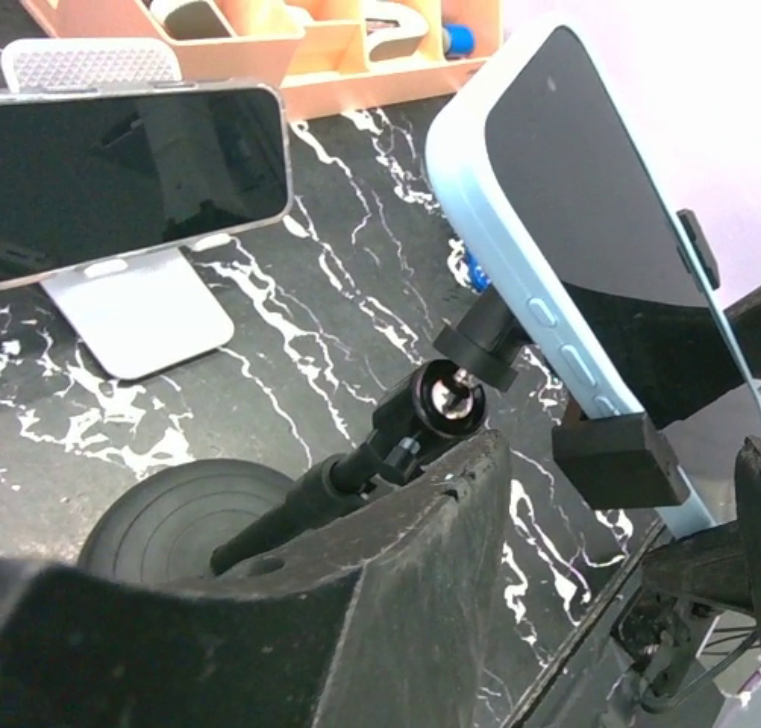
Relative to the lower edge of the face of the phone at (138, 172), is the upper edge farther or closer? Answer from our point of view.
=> closer
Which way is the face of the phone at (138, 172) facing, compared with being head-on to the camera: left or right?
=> right
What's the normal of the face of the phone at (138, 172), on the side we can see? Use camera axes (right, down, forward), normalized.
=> (0.70, 0.37, -0.61)
